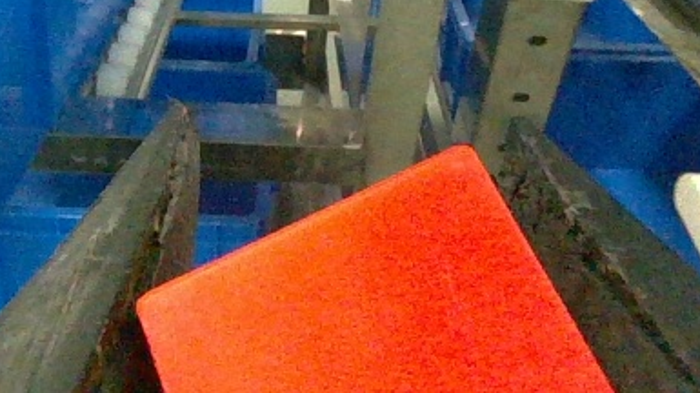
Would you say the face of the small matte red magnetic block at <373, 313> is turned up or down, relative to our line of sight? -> Up
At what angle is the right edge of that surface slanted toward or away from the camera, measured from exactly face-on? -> Away by 3 degrees
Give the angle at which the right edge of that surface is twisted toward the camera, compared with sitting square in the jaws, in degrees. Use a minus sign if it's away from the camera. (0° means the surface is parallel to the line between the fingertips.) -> 2
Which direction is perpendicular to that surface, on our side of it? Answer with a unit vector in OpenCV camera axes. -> [0.03, -0.36, -0.93]
